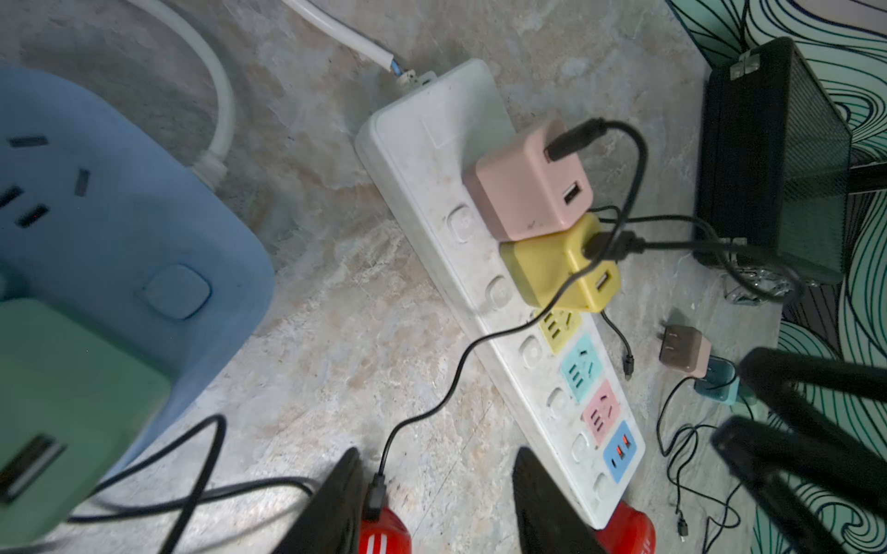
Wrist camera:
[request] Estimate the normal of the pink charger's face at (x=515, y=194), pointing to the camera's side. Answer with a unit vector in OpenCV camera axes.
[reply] [-0.67, 0.61, -0.43]
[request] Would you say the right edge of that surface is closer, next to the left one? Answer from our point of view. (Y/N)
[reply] Y
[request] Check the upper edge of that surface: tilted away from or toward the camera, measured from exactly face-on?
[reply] toward
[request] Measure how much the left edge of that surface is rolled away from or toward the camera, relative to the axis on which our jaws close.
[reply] 43° away
